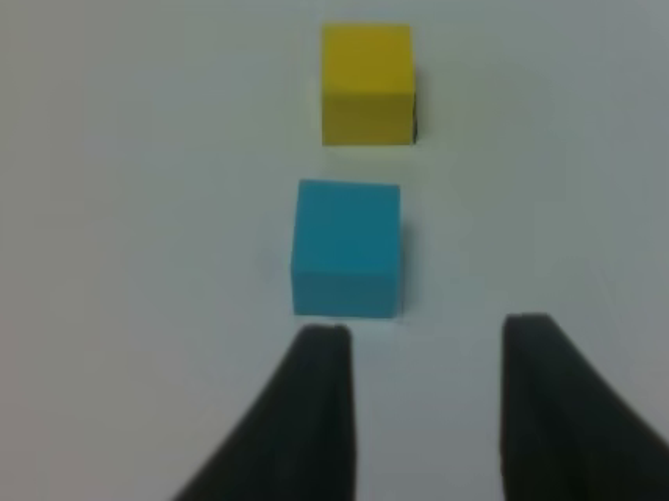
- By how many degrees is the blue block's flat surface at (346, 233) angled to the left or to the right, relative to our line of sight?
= 2 degrees right
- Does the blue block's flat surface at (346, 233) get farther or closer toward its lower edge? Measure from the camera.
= Closer
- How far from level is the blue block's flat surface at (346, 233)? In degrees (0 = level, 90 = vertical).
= 2 degrees
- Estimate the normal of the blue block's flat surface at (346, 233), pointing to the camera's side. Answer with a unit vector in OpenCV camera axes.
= [0.02, -0.47, -0.88]
